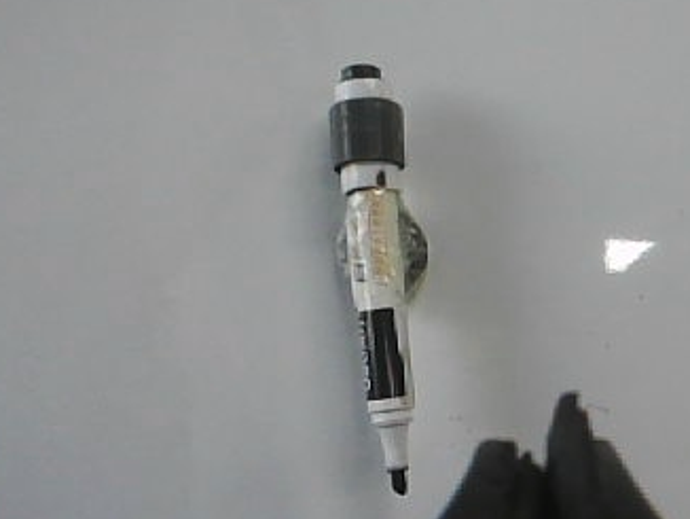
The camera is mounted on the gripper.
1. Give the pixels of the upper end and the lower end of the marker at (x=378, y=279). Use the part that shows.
(x=359, y=64) and (x=396, y=493)
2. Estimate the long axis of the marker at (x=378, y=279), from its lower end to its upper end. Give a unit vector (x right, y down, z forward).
[-0.08, -0.99, 0.10]
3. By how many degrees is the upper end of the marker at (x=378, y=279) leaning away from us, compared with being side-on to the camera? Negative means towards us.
5
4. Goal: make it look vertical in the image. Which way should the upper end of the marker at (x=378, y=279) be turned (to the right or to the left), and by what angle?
Turn it to the right by 5 degrees
